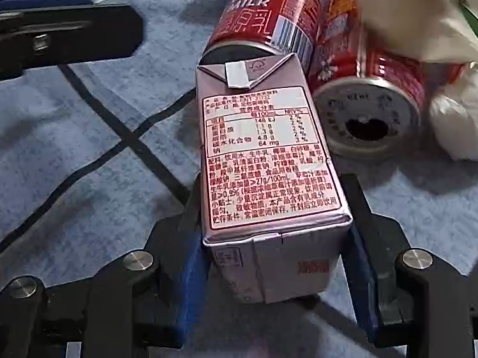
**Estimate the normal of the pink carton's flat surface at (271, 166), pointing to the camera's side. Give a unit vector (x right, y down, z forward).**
(-0.10, -0.53, -0.84)

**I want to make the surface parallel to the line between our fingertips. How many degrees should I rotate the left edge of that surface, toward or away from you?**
Turn it 2 deg toward me

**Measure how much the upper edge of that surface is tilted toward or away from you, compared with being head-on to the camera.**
34 deg away from me

